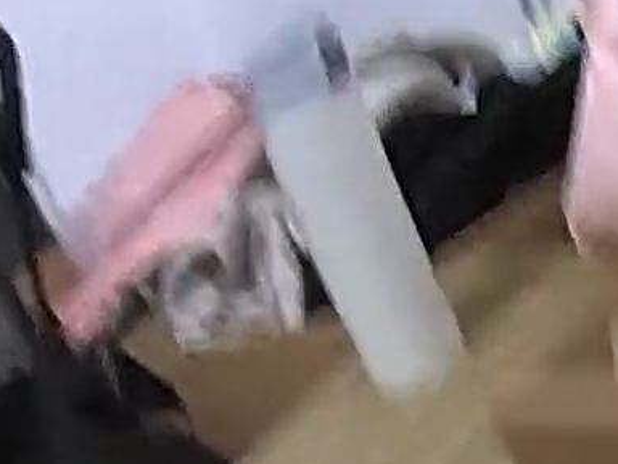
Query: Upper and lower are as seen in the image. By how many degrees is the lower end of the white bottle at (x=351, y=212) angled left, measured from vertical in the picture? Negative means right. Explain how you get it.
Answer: Ends: lower (x=430, y=389); upper (x=286, y=32)
Result: -22
